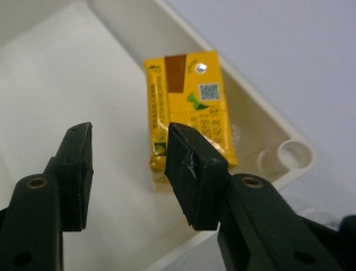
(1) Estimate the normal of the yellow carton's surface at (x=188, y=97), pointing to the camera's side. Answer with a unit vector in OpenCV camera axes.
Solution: (0.01, -0.27, -0.96)
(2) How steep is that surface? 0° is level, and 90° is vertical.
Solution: 4°.
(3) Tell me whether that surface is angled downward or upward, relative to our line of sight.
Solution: Upward.
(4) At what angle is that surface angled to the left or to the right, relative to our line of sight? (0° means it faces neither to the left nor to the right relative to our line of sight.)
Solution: 2° to the right.
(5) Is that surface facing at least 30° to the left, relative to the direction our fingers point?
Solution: No.
